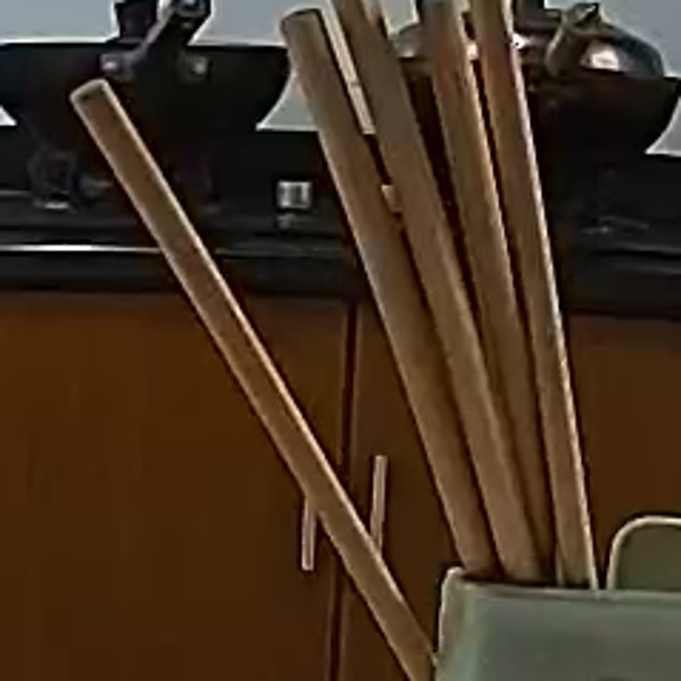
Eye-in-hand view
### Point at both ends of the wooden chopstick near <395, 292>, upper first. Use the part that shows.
<299, 9> and <483, 578>

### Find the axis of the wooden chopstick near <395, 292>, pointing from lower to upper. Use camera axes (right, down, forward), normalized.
x=-0.29, y=-0.86, z=-0.42

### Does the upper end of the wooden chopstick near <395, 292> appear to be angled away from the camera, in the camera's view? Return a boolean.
False

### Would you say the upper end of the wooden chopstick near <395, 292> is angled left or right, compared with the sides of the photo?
Left

